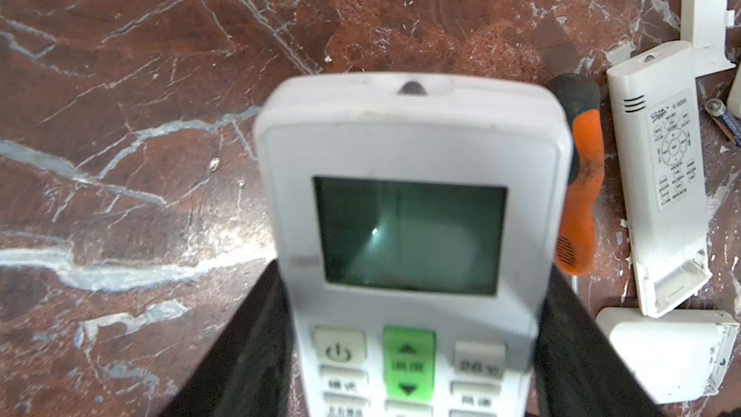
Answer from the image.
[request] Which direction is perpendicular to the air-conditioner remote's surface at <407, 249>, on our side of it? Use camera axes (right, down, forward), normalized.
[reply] x=-0.14, y=0.64, z=-0.75
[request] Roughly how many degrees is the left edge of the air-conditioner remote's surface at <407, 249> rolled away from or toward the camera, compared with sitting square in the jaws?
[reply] away from the camera by 3°
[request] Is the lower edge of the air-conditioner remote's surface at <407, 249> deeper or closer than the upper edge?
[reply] deeper
